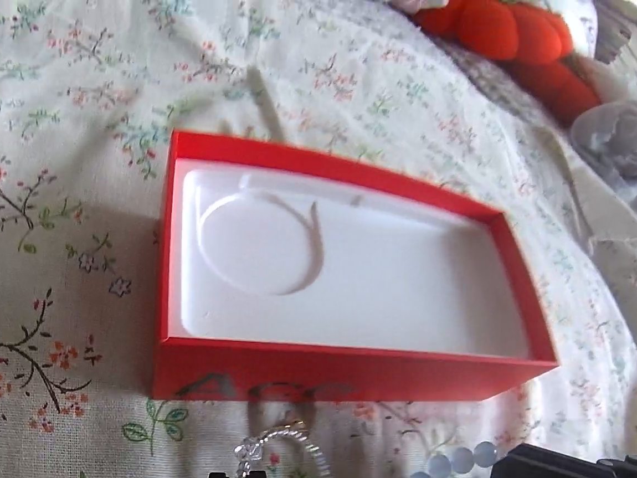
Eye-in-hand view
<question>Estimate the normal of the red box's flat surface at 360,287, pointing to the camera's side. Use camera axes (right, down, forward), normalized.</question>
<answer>x=0.35, y=-0.58, z=-0.73</answer>
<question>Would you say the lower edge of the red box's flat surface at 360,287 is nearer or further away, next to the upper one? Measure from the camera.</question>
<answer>Nearer.</answer>
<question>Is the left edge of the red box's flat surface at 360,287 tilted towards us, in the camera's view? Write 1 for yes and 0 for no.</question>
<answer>1</answer>
